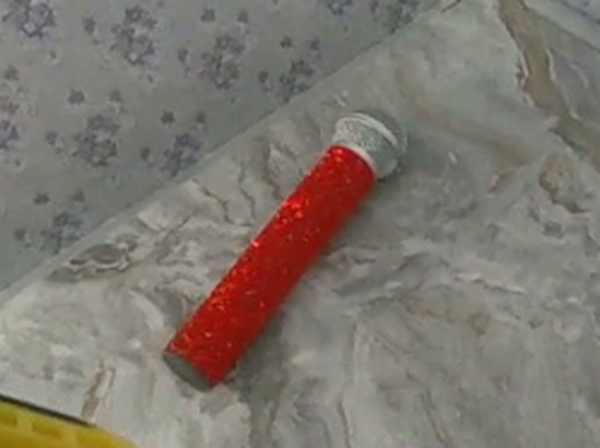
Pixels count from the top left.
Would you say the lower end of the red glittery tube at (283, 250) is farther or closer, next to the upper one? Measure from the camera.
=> Closer
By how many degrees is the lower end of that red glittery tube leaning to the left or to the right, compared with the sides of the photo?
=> Left by 38 deg
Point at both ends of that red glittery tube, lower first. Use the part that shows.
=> (182, 378) and (385, 121)
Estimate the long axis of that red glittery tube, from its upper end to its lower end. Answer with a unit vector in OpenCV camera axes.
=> x=-0.58, y=0.73, z=-0.37
